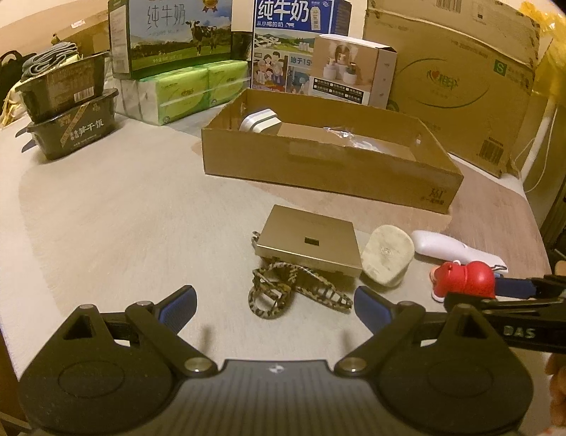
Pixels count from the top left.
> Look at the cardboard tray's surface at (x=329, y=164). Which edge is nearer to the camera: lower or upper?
The upper edge
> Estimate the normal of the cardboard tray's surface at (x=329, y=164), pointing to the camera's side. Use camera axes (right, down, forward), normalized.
[-0.13, 0.66, -0.74]
